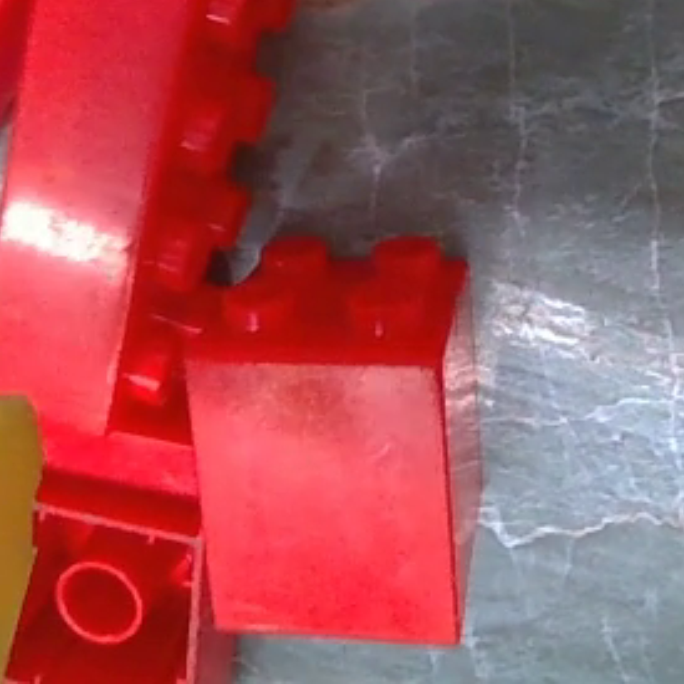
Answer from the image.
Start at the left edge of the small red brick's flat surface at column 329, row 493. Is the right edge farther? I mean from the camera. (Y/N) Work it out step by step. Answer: Normal (right, down, forward): [-0.22, 0.47, -0.85]
Result: N
